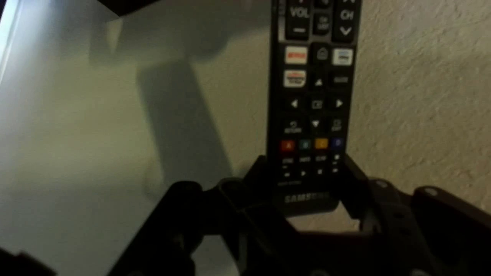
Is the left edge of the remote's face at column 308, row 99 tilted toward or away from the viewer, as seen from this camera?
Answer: toward the viewer
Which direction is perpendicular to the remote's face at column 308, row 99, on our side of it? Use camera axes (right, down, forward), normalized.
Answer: [0.19, 0.22, -0.96]
